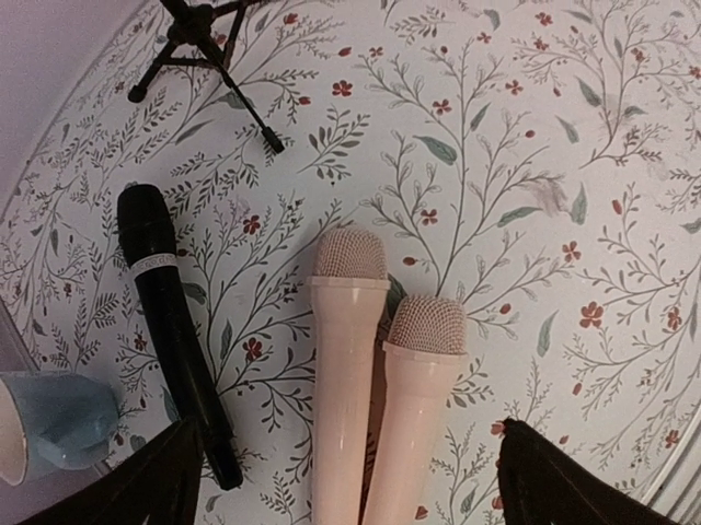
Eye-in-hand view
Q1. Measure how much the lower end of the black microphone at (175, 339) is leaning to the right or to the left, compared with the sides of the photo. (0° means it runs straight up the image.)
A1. Right by 19 deg

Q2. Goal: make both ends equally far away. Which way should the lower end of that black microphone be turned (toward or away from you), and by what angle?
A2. Turn it away from me by 5 deg

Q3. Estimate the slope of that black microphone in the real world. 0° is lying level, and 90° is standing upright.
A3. 5 deg

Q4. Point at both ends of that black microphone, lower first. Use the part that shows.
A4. (237, 486) and (134, 185)

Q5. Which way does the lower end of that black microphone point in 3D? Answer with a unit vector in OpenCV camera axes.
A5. [0.36, 0.92, -0.11]

